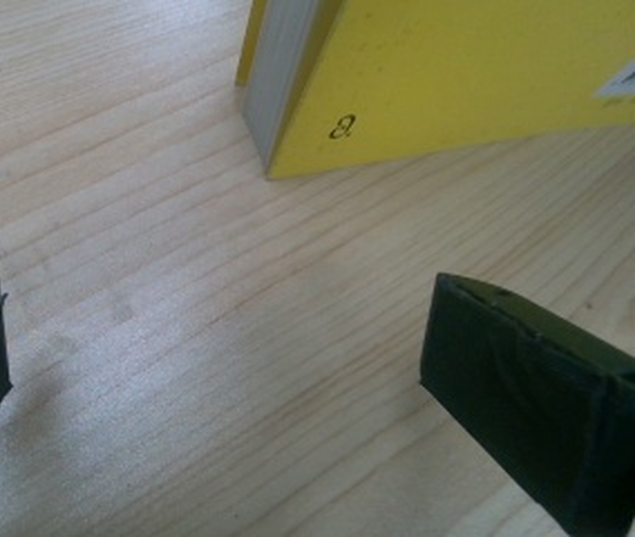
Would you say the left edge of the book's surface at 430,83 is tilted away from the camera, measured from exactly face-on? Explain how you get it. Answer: Normal (right, down, forward): x=0.34, y=0.88, z=-0.34
Result: no
